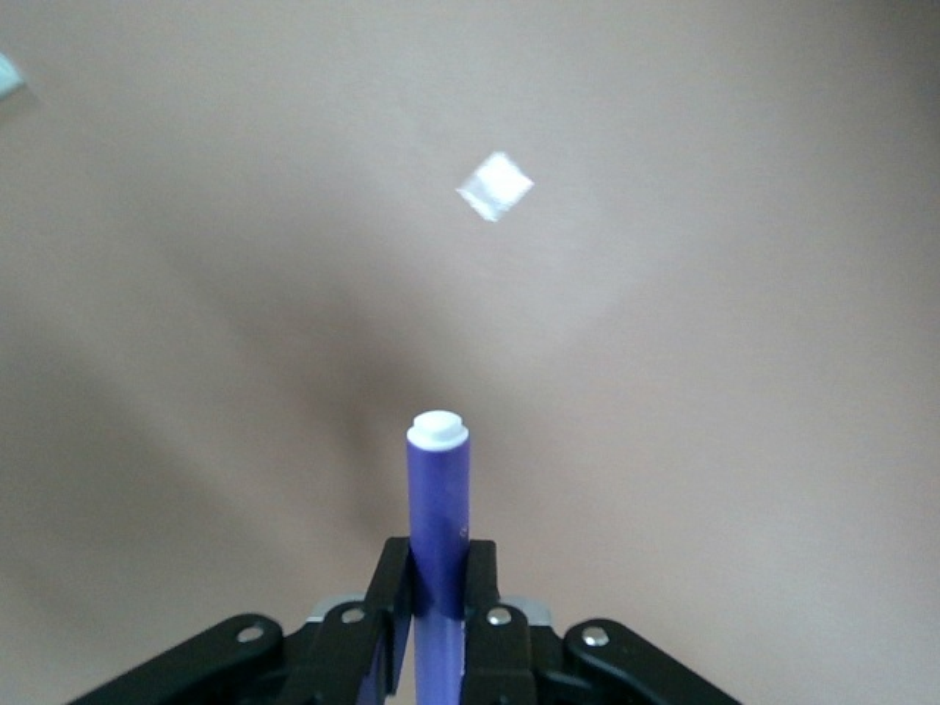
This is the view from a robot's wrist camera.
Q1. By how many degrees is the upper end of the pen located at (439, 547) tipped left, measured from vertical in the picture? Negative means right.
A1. 1

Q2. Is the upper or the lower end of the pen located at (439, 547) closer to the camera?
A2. upper

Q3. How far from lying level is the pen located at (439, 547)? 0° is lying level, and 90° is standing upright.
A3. 2 deg

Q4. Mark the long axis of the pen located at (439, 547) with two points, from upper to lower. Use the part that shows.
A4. (437, 410) and (440, 704)

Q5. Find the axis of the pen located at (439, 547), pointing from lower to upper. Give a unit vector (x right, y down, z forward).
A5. (0.01, -0.97, -0.25)

